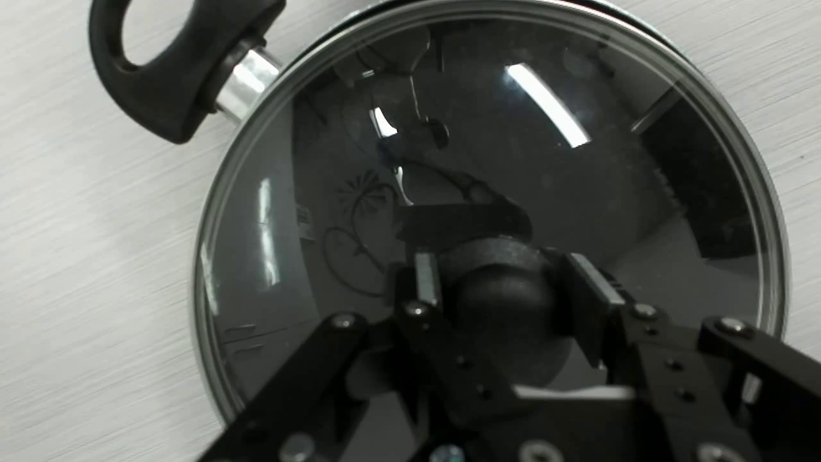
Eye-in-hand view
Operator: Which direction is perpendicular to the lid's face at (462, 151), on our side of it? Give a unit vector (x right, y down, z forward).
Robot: x=-0.04, y=0.16, z=-0.99
